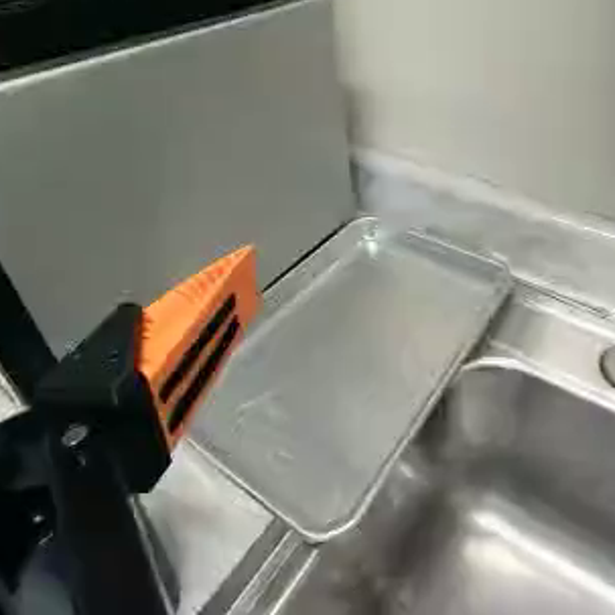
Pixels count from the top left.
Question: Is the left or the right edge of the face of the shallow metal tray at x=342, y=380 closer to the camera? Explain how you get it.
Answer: Normal (right, down, forward): x=-0.18, y=-0.70, z=-0.69
Result: right

